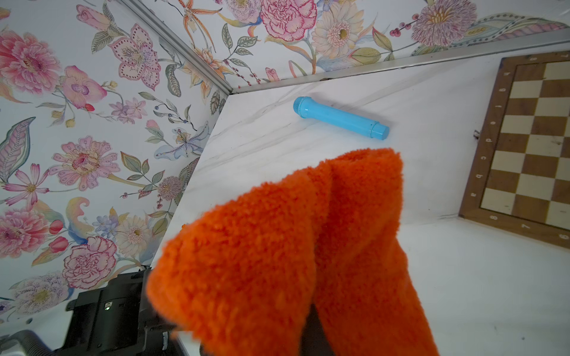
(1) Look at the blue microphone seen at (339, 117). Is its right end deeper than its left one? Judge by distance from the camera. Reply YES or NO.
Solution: NO
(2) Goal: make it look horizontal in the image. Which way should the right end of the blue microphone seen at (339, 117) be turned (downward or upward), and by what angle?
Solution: Turn it 19 degrees up
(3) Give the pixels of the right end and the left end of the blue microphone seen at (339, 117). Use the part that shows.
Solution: (388, 134) and (294, 102)
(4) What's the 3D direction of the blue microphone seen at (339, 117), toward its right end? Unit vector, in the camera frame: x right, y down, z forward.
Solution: x=0.67, y=0.44, z=-0.60
